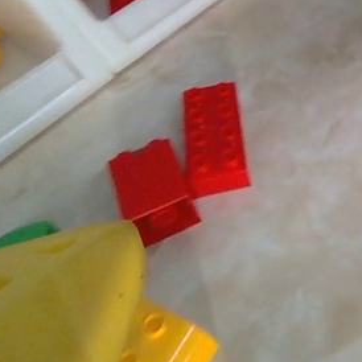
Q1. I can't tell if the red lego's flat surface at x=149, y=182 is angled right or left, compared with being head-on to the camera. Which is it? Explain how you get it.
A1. Normal (right, down, forward): x=-0.24, y=-0.50, z=-0.84
Result: left

